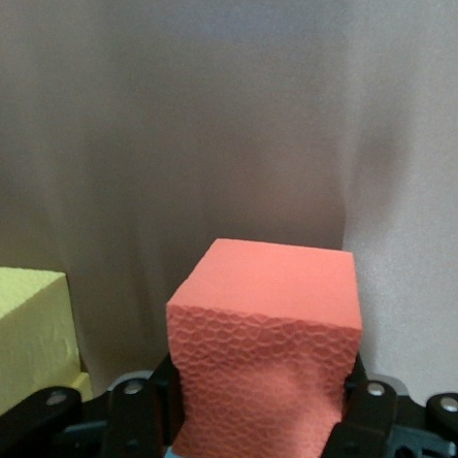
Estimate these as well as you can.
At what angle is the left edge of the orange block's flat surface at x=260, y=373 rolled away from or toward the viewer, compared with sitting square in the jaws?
away by 5 degrees
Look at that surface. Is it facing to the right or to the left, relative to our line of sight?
left
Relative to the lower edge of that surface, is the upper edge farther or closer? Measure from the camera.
closer
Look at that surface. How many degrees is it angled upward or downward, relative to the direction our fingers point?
down by 15 degrees
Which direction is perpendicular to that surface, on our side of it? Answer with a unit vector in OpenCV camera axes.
x=-0.23, y=0.37, z=-0.90
